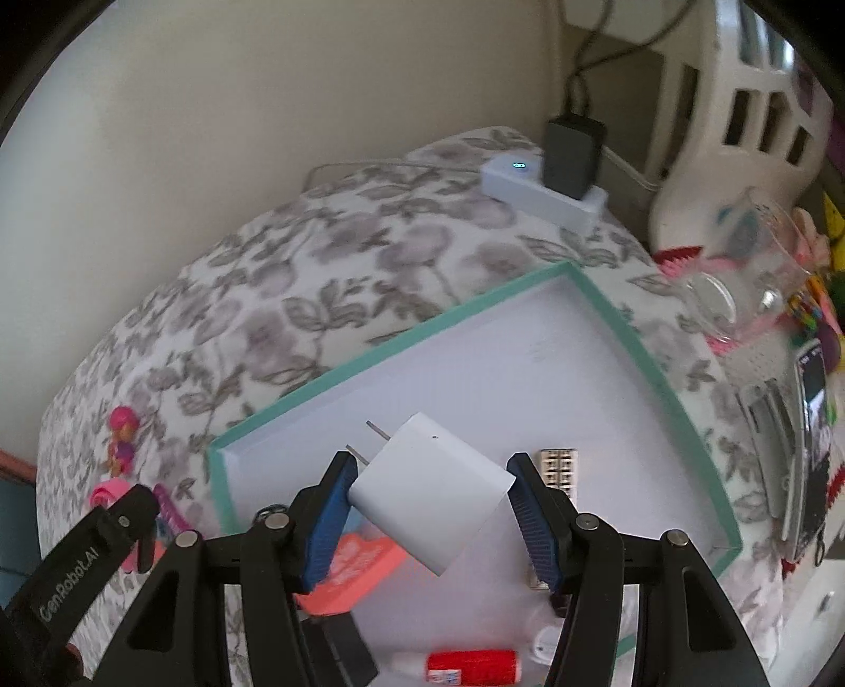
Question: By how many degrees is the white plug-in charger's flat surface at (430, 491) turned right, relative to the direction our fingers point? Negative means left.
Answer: -8

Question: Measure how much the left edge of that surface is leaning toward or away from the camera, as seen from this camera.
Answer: 6° away from the camera

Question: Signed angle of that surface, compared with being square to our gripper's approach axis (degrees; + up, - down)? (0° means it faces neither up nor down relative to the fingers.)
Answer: 43

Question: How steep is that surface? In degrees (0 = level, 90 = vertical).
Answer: 7°

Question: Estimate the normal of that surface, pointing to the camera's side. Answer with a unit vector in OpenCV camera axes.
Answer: x=-0.12, y=-0.55, z=-0.83

